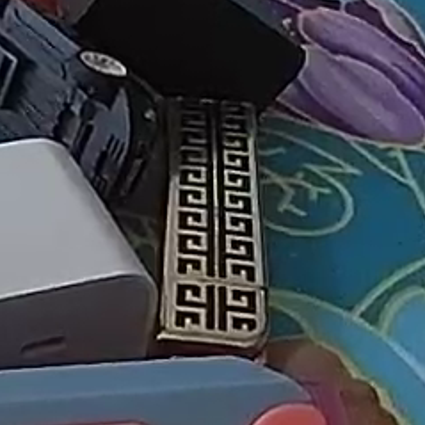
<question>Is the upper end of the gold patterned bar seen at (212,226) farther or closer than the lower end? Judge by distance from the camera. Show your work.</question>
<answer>Ends: upper (209,100); lower (212,352)
Axis, lower to upper (right, down, forward): x=0.00, y=-0.62, z=0.79
Result: Farther</answer>
